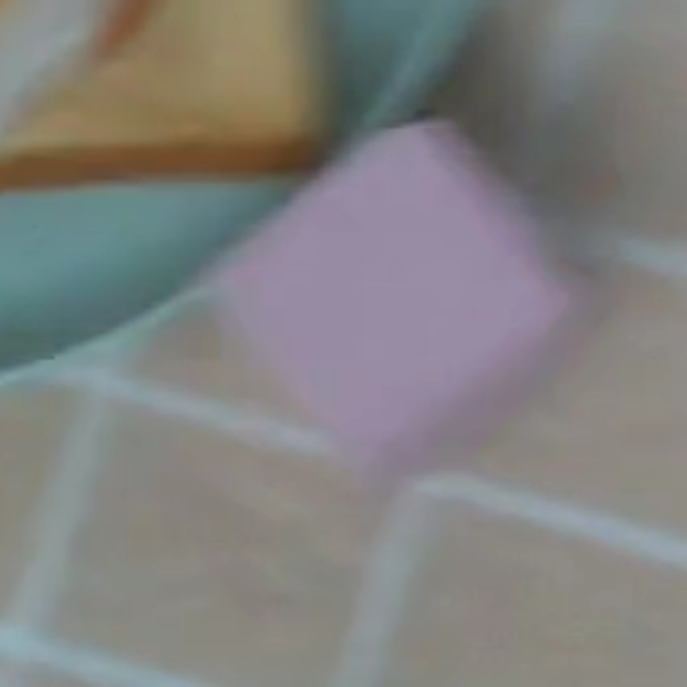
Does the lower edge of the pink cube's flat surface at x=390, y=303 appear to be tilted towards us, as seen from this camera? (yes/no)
Yes
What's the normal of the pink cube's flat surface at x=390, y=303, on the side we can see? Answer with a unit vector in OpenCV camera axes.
x=-0.08, y=-0.19, z=-0.98
